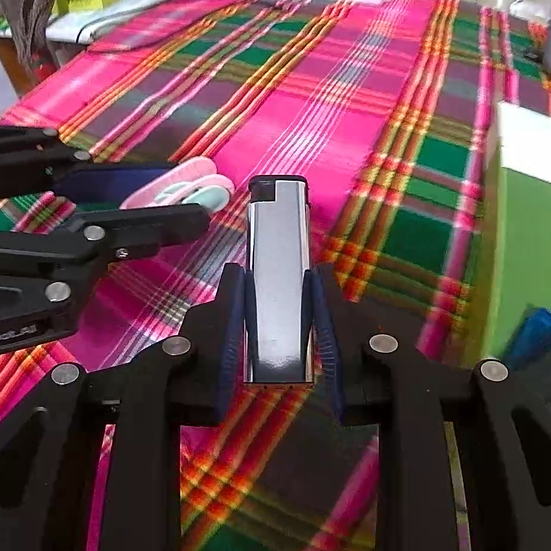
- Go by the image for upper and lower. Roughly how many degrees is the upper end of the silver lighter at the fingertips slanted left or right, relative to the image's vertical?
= 0 deg
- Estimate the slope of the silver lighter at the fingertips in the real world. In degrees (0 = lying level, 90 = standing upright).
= 10 deg
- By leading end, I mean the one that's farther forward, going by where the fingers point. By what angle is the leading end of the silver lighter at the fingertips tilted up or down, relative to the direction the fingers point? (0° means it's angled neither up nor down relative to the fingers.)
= 43 deg up
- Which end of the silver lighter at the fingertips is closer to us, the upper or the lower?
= Lower
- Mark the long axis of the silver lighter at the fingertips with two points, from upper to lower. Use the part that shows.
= (278,175) and (278,384)
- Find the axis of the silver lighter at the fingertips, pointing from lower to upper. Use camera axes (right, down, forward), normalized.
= [0.00, -0.95, 0.30]
